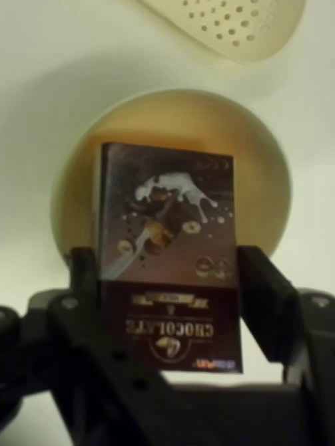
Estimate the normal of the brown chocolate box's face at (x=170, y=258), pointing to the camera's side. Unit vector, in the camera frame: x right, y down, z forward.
x=0.32, y=-0.19, z=-0.93
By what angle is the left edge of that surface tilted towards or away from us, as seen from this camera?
19° towards
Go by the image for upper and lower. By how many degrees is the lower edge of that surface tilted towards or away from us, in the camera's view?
8° towards
